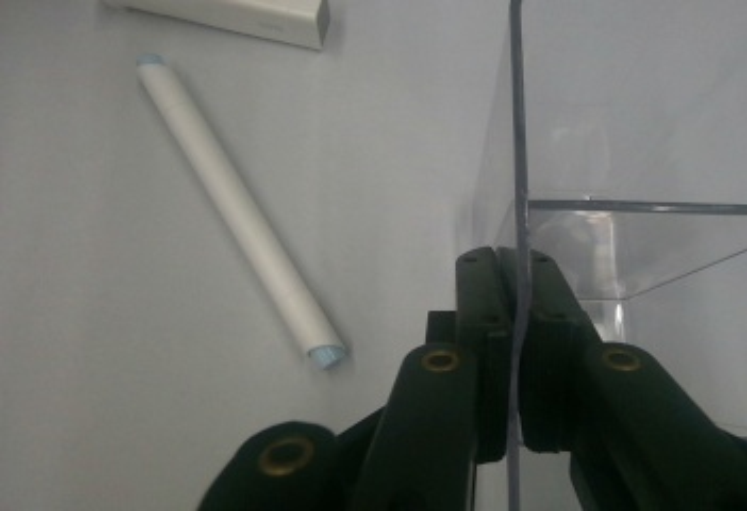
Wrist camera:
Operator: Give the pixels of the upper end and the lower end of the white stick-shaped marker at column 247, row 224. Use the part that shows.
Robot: column 144, row 56 and column 334, row 364
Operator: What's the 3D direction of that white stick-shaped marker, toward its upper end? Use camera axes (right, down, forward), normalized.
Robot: [-0.53, -0.80, 0.28]
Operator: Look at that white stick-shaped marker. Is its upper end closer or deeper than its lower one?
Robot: deeper
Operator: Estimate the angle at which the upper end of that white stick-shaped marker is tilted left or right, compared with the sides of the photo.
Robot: left by 32°
